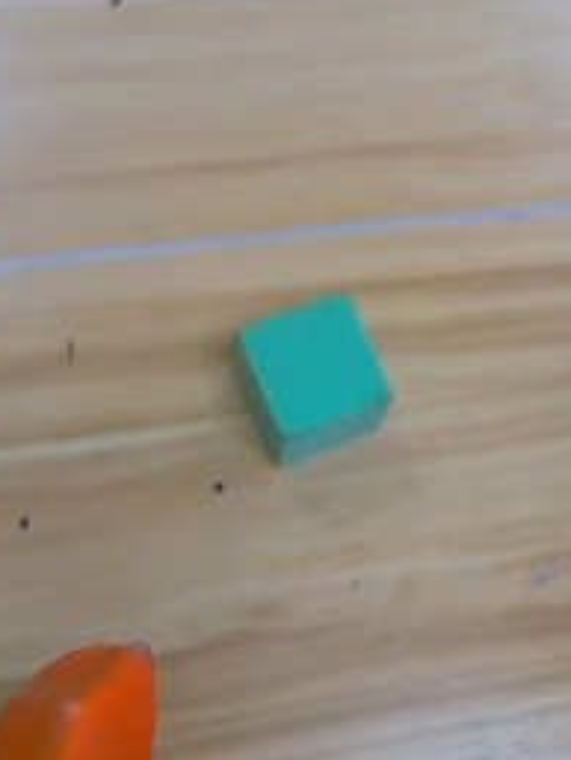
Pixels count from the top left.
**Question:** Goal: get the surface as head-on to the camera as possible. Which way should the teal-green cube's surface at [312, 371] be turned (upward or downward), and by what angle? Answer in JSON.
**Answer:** {"turn": "down", "degrees": 20}

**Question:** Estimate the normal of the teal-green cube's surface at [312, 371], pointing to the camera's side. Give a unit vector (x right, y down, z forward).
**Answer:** (0.06, -0.33, -0.94)

